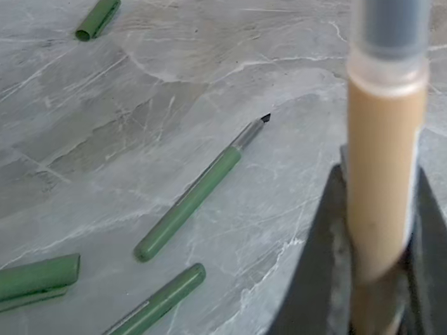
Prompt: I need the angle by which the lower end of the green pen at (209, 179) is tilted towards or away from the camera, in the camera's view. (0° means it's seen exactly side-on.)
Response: 27° towards the camera

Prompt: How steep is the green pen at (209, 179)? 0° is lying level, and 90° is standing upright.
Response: 0°

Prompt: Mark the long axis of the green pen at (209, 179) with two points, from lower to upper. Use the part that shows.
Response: (138, 260) and (267, 112)

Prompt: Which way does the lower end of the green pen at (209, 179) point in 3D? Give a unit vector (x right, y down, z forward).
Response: (-0.61, 0.64, -0.47)

